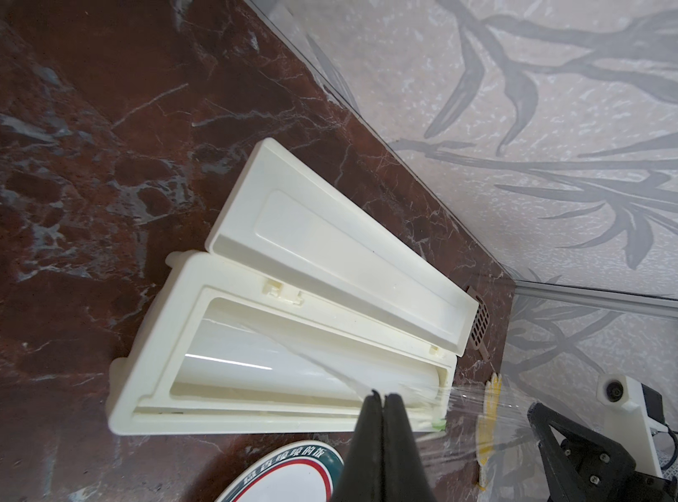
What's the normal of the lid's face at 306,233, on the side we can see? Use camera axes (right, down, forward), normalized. x=0.59, y=0.17, z=-0.79
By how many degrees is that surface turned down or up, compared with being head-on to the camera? 9 degrees down
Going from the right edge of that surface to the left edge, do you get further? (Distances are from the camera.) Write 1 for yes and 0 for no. 0
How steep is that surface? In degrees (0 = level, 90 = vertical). 7 degrees
